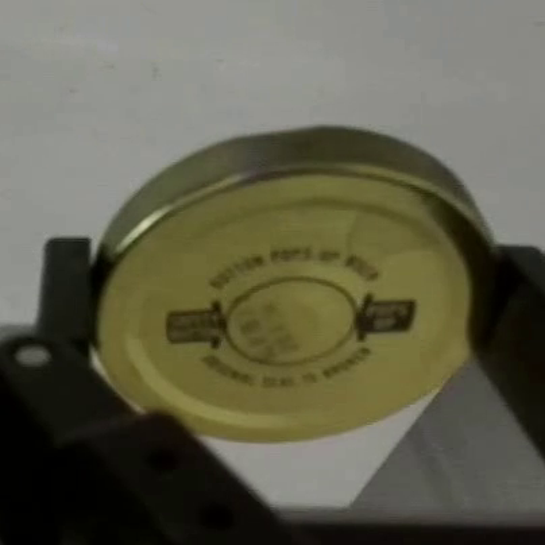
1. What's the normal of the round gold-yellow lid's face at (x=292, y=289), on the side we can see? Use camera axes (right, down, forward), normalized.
[0.18, 0.55, -0.81]
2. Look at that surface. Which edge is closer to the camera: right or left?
Left
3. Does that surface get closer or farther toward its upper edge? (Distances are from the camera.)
Closer
